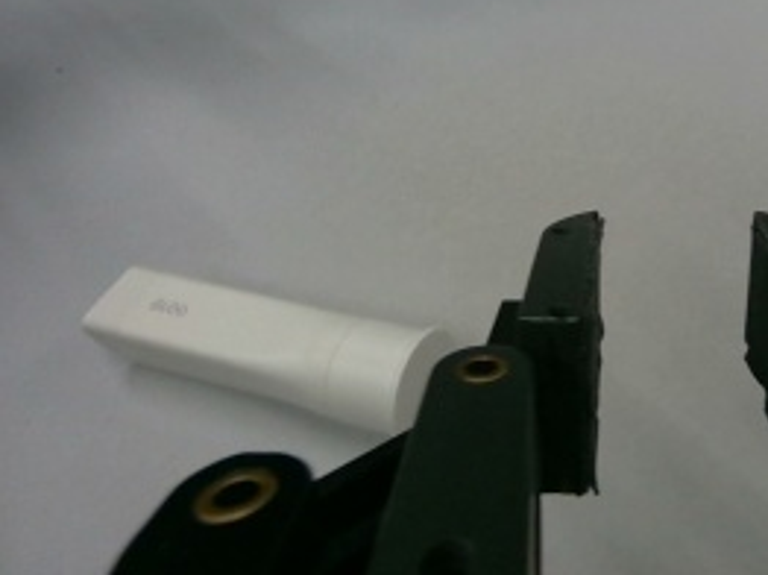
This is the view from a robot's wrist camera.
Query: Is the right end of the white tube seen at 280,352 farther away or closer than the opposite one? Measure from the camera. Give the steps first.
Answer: Ends: right 435,393; left 91,303
Axis, left to right (right, down, forward): x=0.81, y=0.20, z=-0.55
Result: Closer.
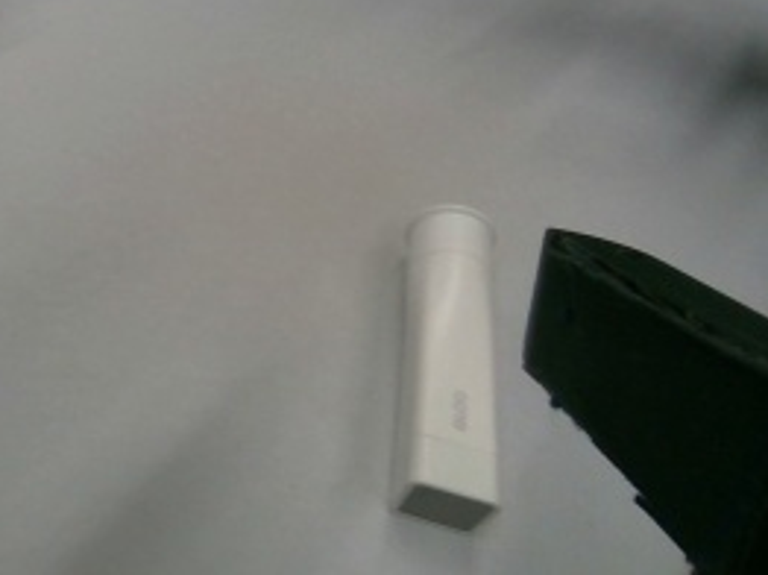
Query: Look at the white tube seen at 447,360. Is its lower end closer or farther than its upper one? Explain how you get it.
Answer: Ends: lower 447,526; upper 446,206
Axis, upper to lower (right, down, forward): x=-0.07, y=0.76, z=-0.64
Result: Closer.
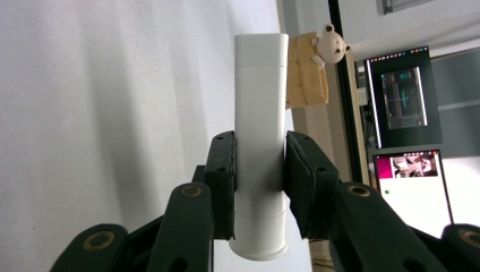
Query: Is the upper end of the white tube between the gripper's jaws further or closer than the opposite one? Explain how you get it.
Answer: Ends: upper 259,35; lower 261,260
Axis, lower to upper (right, down, forward): x=-0.02, y=-0.98, z=-0.19
Result: Closer.
